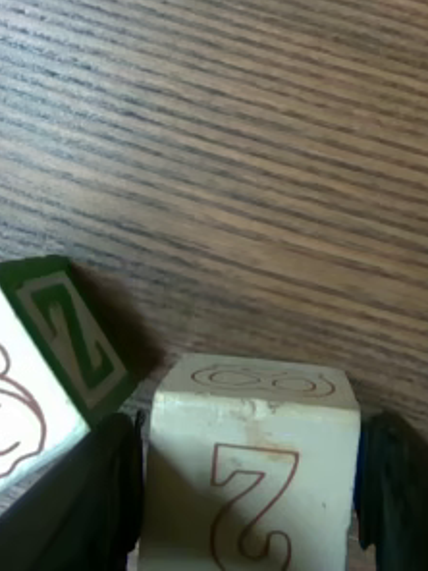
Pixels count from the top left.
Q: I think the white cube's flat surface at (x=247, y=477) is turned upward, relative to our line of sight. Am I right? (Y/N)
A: N
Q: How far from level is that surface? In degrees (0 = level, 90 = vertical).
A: 3°
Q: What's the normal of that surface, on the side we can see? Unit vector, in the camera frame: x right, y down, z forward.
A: (-0.08, 0.14, -0.99)
